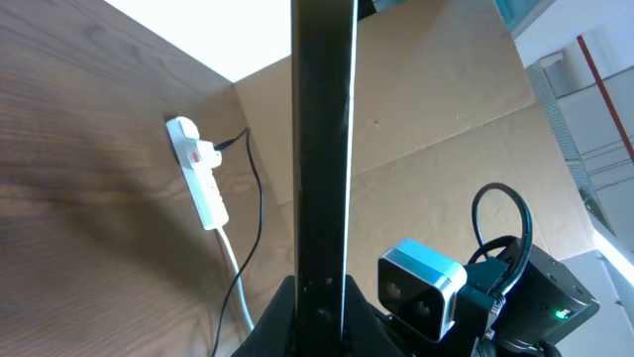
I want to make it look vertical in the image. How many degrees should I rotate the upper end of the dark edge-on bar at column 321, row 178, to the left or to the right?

turn it 1° to the left

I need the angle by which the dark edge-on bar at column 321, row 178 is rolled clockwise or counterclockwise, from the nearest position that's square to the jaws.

1° clockwise

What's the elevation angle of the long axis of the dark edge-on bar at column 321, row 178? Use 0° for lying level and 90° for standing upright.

24°

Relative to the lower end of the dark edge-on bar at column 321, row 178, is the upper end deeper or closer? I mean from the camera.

closer

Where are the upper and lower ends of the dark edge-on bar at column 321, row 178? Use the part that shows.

column 325, row 0 and column 316, row 356

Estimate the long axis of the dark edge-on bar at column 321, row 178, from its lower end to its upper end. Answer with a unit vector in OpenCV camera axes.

[0.02, -0.96, -0.26]

